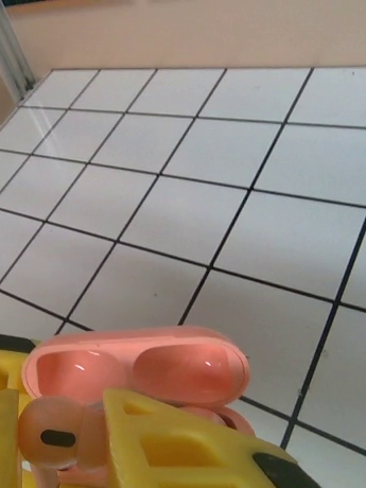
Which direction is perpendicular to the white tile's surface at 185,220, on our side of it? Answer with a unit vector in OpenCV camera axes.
x=-0.14, y=-0.61, z=-0.78
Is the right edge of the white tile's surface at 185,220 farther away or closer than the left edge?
Closer
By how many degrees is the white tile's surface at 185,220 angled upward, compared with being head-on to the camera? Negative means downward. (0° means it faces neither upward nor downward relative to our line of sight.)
41
